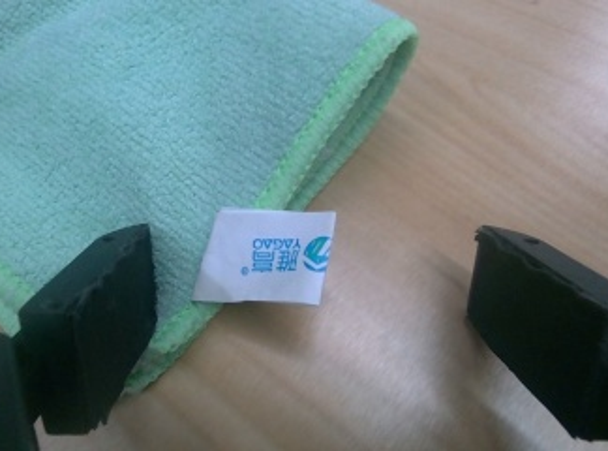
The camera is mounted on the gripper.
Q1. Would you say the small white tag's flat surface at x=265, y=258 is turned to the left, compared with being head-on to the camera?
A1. Yes

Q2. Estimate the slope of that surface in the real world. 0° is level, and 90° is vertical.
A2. 23°

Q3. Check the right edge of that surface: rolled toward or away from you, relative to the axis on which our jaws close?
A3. Toward me

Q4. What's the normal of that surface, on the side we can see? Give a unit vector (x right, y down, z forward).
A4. x=-0.23, y=-0.15, z=-0.96

